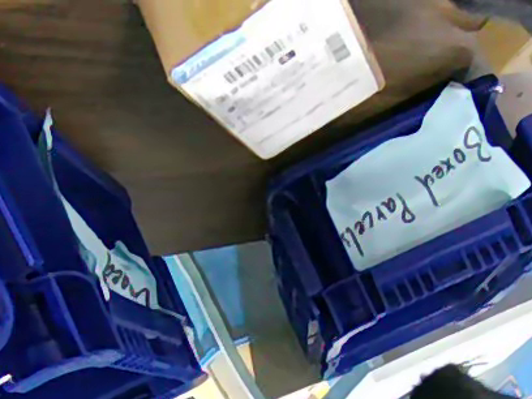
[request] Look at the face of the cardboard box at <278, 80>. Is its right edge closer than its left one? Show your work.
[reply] Normal (right, down, forward): x=0.44, y=0.83, z=-0.33
Result: no
